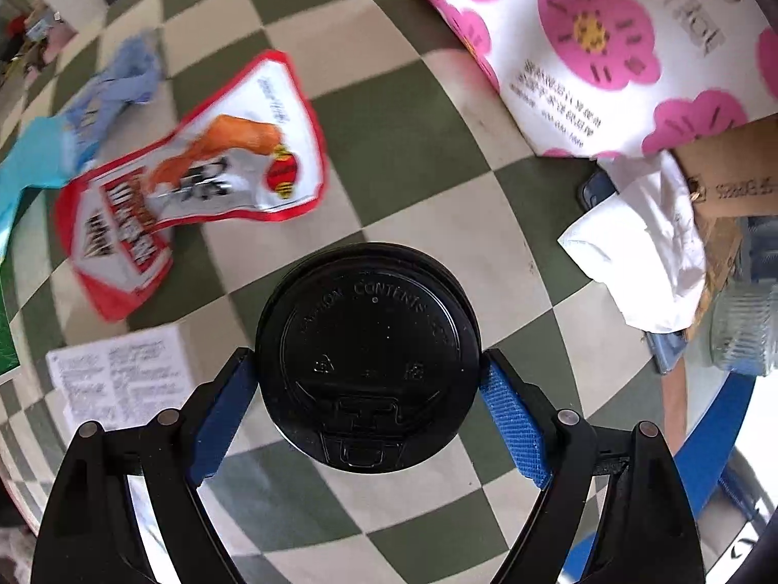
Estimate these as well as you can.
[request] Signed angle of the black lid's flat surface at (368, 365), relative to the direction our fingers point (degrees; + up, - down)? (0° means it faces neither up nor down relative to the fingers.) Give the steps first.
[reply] Normal (right, down, forward): [0.04, 0.04, -1.00]
Fingers: [-0.07, -0.33, 0.94]
Result: 17
